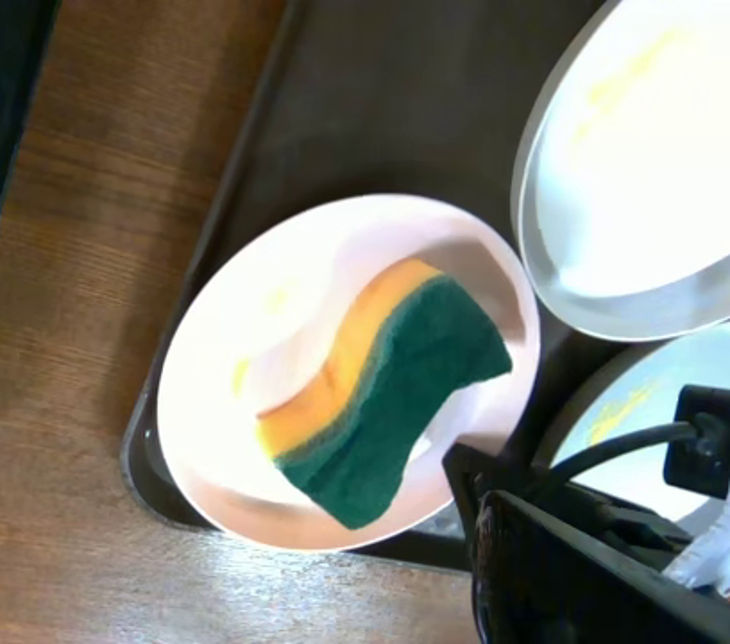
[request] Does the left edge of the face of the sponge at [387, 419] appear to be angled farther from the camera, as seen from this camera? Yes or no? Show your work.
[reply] Normal (right, down, forward): (0.43, 0.35, -0.83)
Result: no
